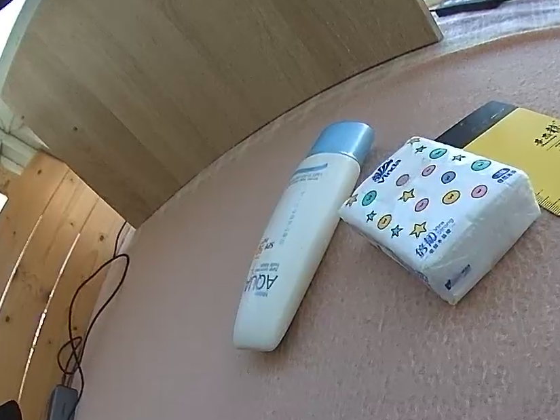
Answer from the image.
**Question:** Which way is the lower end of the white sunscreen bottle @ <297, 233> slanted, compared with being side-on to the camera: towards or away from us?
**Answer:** Towards us

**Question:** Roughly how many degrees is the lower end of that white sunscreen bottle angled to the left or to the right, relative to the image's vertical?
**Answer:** 25 degrees to the left

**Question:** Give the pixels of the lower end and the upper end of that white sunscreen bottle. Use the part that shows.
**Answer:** <250, 352> and <357, 120>

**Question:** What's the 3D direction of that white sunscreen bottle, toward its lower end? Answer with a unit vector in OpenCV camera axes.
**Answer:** [-0.38, 0.83, -0.40]

